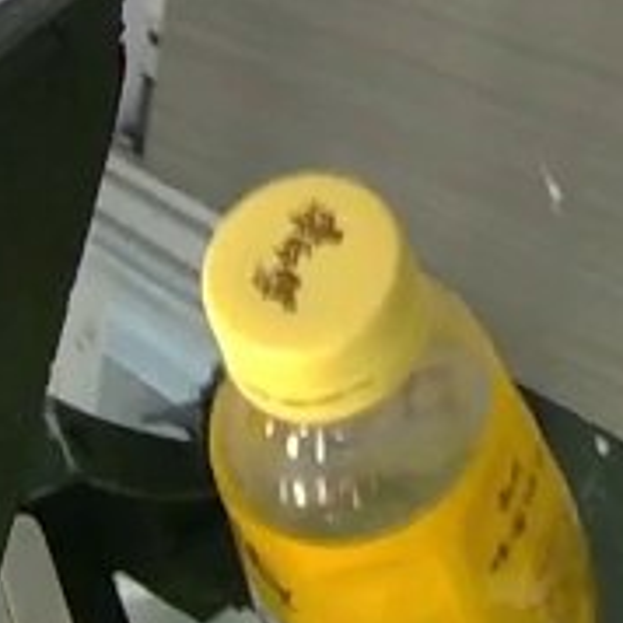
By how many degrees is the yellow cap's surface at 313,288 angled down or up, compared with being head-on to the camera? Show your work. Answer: Normal (right, down, forward): x=-0.15, y=-0.16, z=-0.98
Result: 10° up
